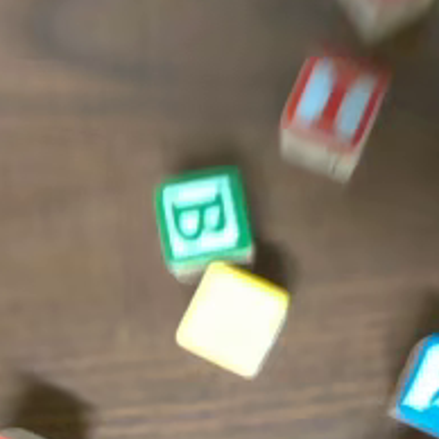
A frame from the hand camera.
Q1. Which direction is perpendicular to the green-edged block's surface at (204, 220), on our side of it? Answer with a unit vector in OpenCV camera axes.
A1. [-0.10, -0.24, -0.97]

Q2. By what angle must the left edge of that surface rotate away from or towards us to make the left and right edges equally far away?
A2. turn it 7° towards us

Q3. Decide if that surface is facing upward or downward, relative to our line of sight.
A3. up

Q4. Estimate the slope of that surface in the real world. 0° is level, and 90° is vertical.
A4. 1°

